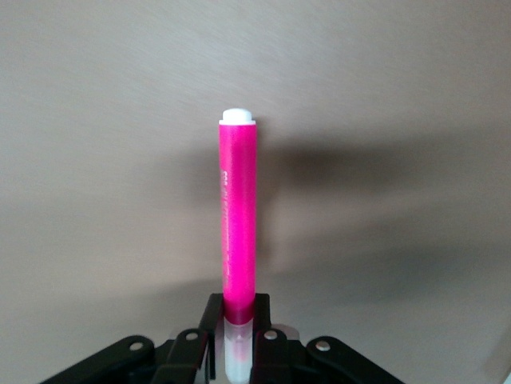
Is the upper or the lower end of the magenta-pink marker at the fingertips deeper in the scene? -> the lower end
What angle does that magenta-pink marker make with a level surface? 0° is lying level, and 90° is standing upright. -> 3 degrees
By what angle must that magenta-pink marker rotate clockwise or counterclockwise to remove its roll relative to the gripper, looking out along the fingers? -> turn it 2 degrees counterclockwise
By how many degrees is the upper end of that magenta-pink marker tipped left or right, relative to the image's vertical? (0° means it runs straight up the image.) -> 0 degrees
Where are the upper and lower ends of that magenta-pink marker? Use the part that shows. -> (x=237, y=109) and (x=239, y=324)
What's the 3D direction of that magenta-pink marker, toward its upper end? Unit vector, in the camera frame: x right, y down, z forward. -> x=0.01, y=-0.97, z=-0.25
